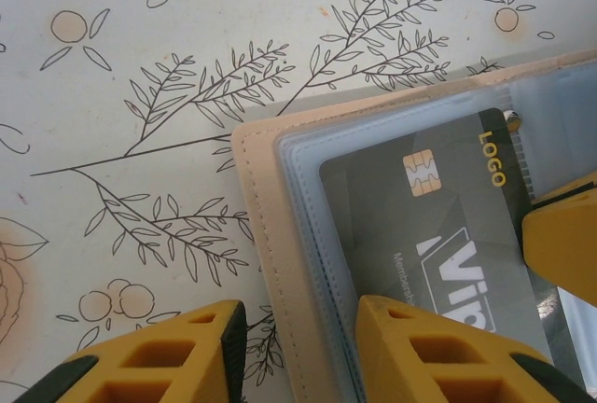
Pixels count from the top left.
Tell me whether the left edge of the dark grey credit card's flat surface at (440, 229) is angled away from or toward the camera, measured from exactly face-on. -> toward the camera
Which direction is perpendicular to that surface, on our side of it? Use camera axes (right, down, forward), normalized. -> (0.17, 0.05, -0.98)
